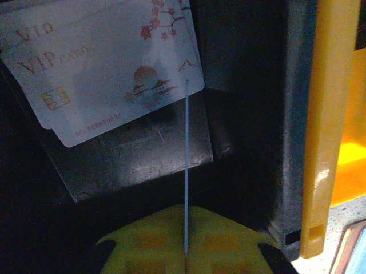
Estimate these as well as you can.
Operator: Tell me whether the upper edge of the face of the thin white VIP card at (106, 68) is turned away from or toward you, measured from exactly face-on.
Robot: toward
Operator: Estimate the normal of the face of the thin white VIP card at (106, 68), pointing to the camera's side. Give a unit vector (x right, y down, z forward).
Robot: x=0.25, y=0.42, z=-0.87
